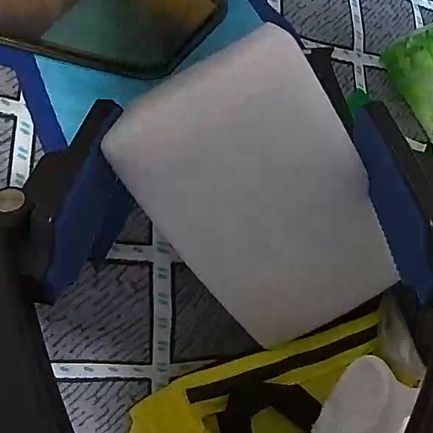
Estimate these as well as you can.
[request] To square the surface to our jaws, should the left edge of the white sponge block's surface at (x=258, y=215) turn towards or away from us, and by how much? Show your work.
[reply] Normal (right, down, forward): [0.10, 0.51, -0.85]
Line between the fingertips: [1.00, 0.01, -0.03]
Result: Turn it away from us by 8 deg.
